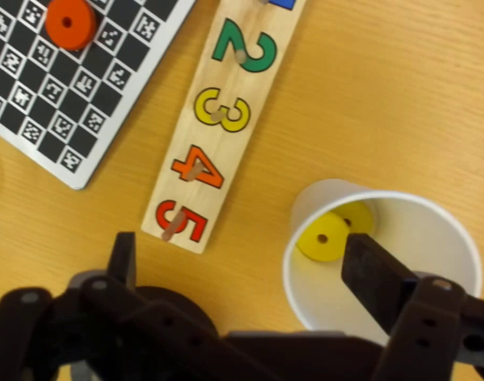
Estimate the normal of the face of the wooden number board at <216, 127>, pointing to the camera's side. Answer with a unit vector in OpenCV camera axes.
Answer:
x=-0.01, y=0.23, z=-0.97
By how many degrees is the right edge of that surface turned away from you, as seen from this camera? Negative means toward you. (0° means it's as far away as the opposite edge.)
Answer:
-4
